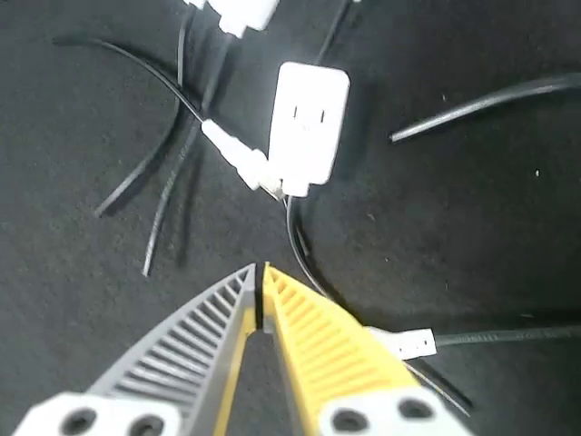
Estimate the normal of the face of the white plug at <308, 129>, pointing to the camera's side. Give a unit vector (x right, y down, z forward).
(-0.22, 0.29, -0.93)

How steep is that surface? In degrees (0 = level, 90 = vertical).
16 degrees

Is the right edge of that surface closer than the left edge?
yes

